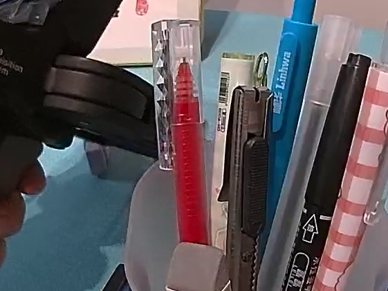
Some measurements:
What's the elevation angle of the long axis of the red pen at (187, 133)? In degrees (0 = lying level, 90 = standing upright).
55°
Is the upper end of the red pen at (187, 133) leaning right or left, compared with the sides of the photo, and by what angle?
left by 3°
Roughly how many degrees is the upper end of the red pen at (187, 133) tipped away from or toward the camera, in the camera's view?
0°
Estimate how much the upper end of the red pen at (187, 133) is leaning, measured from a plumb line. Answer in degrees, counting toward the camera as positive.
-34
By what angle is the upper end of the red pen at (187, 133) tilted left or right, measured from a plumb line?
right by 6°
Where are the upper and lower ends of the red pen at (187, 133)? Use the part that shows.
(183, 21) and (195, 245)
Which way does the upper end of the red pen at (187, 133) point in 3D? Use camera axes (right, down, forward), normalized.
x=-0.05, y=-1.00, z=-0.02
